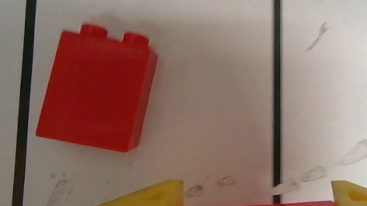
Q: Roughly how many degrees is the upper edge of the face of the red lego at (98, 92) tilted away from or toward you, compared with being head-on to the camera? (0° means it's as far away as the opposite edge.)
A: away from me by 4°
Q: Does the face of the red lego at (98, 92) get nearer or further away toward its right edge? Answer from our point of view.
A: nearer
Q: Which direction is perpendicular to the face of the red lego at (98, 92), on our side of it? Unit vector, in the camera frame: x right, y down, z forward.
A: [-0.11, -0.03, -0.99]
